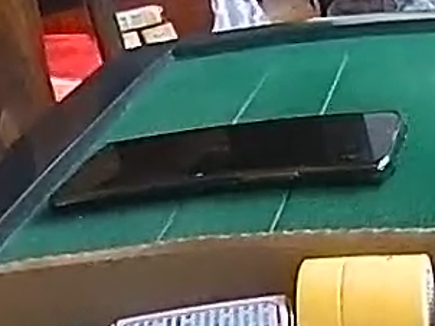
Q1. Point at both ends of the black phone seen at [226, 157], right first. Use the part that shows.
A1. [408, 143] and [46, 187]

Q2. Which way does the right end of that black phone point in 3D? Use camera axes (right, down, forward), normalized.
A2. [0.93, -0.15, -0.33]

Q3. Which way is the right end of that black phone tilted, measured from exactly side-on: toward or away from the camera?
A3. toward

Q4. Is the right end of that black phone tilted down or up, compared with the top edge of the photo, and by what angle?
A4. up by 7 degrees

